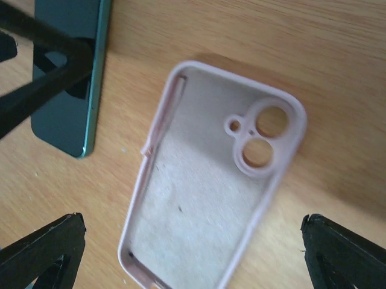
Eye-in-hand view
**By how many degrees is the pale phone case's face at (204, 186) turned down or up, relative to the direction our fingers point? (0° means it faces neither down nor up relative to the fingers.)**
17° up

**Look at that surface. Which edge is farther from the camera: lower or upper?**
lower

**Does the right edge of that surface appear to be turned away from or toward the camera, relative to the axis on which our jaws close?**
toward

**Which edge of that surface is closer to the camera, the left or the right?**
right

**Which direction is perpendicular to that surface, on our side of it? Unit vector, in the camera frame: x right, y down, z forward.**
(-0.44, 0.14, -0.89)

